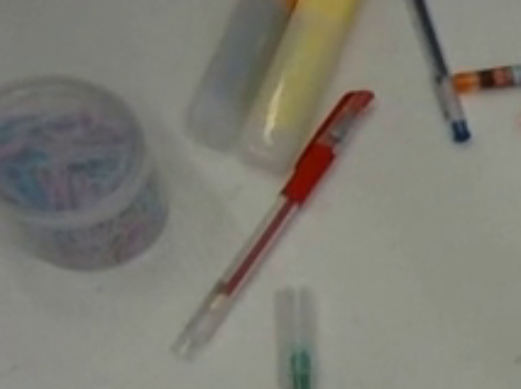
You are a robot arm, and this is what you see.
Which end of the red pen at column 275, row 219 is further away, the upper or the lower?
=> the upper end
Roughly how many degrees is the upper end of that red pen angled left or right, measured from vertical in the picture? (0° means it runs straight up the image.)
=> 34° right
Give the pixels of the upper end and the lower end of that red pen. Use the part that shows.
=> column 365, row 89 and column 182, row 356
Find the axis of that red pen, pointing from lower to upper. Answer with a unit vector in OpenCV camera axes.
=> [0.53, -0.80, 0.27]
